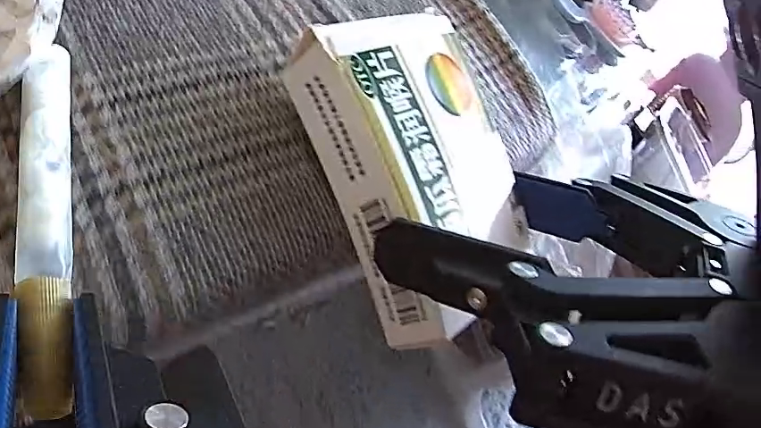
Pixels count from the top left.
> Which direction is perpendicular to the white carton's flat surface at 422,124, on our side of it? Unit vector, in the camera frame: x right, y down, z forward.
x=0.63, y=-0.24, z=-0.74
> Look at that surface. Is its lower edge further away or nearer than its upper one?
Nearer
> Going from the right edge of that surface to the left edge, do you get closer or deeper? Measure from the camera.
Closer
